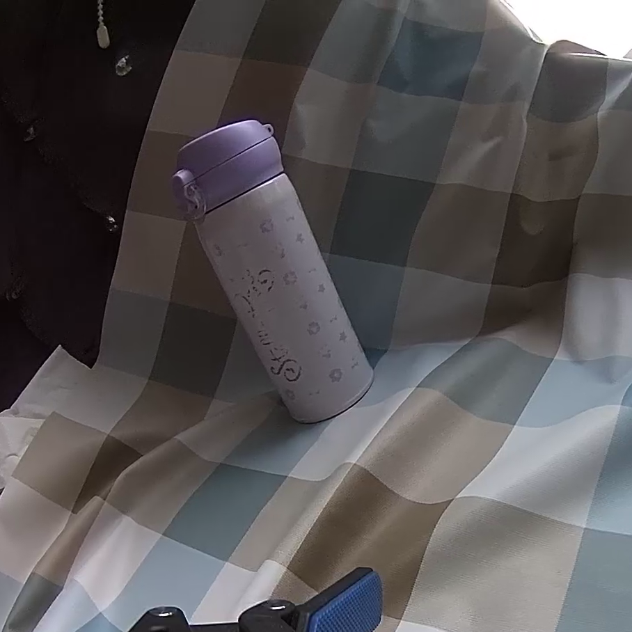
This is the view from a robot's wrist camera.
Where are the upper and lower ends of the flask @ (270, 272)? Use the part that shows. (209, 130) and (341, 413)
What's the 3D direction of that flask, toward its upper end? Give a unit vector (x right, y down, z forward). (-0.43, -0.85, -0.29)
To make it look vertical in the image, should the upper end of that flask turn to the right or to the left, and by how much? Turn it to the right by 25°
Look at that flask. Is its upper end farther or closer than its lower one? Closer
